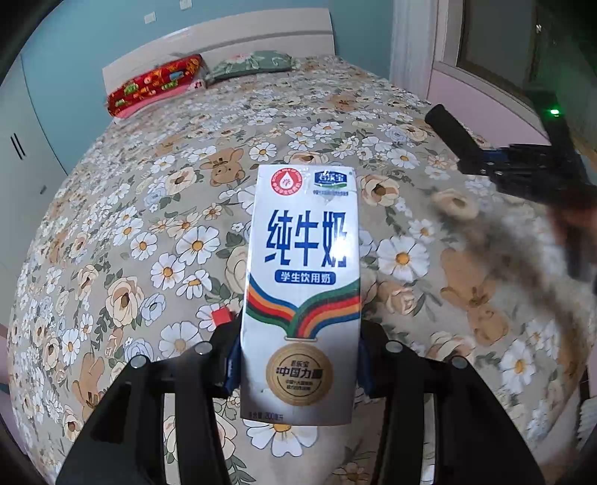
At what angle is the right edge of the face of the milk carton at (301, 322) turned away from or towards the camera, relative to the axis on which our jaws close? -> 0°
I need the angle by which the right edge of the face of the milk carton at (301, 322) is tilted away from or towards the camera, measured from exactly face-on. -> away by 1°
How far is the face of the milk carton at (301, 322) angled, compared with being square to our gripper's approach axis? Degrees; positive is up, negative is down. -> 31
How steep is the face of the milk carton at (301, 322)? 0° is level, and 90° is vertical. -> 20°
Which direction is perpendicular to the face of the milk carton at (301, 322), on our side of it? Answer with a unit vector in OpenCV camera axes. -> [0.00, -0.30, -0.95]
